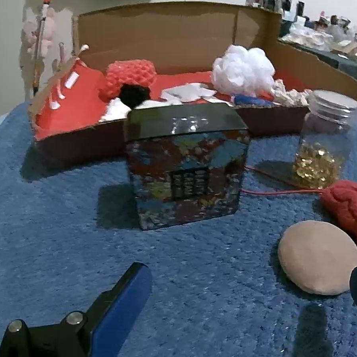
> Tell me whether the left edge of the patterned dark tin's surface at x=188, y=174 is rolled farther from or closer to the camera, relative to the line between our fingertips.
closer
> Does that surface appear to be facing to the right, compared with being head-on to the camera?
yes
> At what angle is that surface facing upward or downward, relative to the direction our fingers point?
29 deg down
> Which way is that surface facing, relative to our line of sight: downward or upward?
down
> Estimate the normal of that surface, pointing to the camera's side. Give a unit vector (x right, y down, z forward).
(0.19, 0.59, -0.78)
